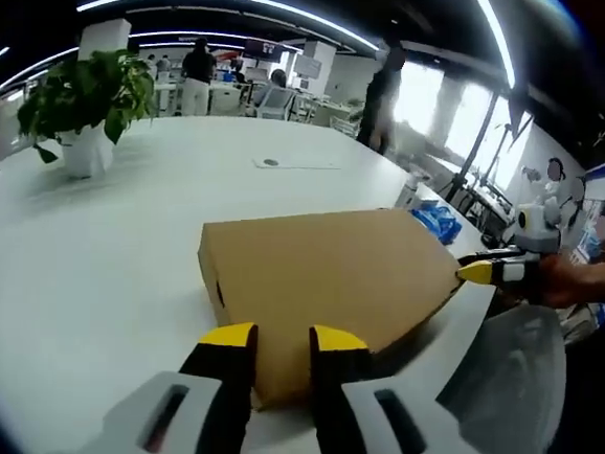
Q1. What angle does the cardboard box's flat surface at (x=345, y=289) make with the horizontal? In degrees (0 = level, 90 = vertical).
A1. 2°

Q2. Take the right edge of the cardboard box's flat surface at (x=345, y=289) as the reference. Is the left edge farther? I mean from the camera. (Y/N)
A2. N

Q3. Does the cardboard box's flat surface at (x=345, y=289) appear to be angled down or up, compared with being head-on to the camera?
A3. up

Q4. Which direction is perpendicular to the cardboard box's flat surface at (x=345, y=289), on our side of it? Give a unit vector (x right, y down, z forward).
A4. (0.28, -0.75, -0.60)

